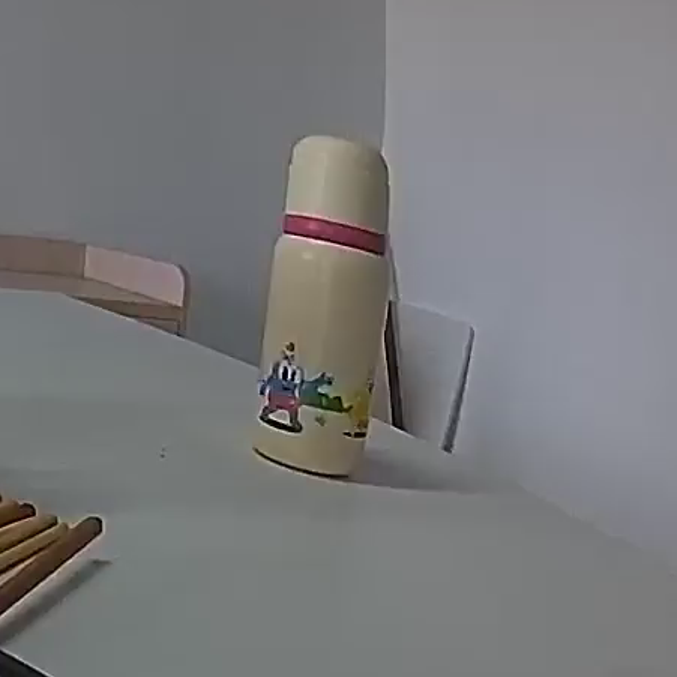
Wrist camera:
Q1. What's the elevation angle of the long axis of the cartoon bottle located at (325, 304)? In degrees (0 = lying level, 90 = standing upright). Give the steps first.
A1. Ends: upper (335, 137); lower (303, 470)
Axis, lower to upper (right, down, forward): x=0.16, y=-0.99, z=0.01
Up: x=0.19, y=-0.98, z=-0.08
Result: 85 degrees

